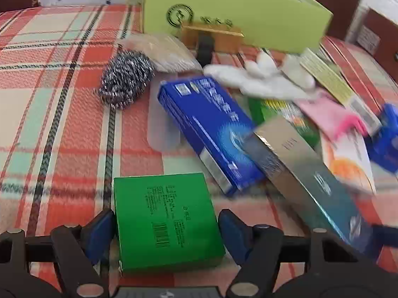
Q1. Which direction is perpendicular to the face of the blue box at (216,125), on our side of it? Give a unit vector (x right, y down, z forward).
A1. [0.30, -0.60, -0.74]

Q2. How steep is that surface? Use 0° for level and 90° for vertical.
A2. 5 deg

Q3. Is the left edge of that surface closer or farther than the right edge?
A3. closer

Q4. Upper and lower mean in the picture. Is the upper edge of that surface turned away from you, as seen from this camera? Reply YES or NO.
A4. YES

